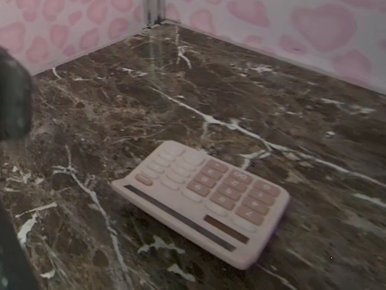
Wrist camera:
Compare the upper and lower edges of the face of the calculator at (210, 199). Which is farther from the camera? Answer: upper
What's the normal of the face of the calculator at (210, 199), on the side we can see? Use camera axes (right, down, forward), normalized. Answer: [0.14, -0.82, -0.55]
